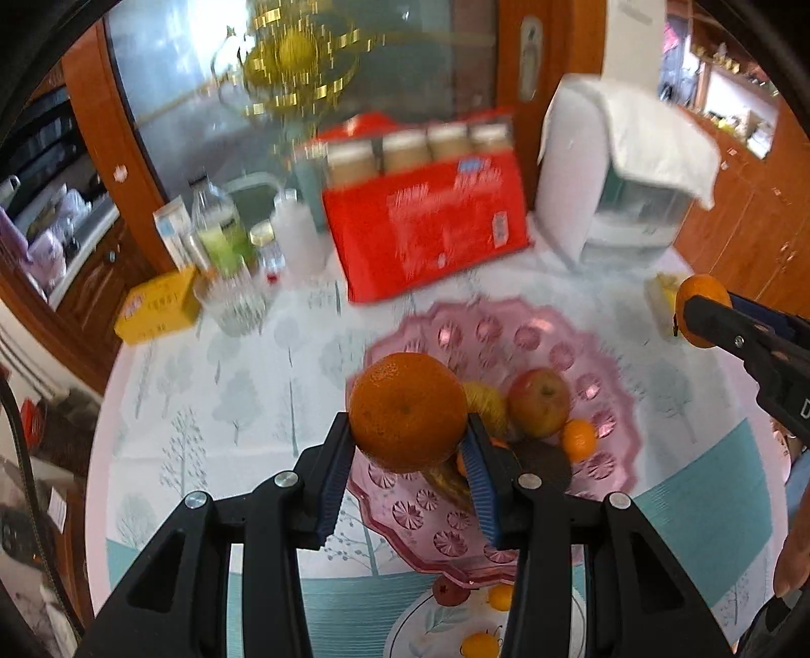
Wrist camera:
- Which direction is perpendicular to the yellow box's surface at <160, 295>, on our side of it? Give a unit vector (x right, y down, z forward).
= (-0.05, -0.59, -0.81)
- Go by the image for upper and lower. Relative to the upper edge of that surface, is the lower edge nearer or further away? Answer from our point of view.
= nearer
